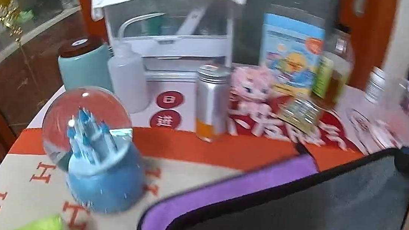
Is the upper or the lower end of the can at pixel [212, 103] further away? lower
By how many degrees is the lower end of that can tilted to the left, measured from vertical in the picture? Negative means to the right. 4
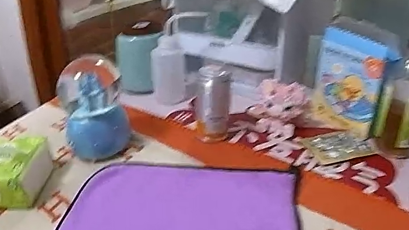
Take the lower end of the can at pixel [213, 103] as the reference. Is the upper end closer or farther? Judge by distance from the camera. closer
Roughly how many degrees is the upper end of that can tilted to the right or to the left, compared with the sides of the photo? 2° right
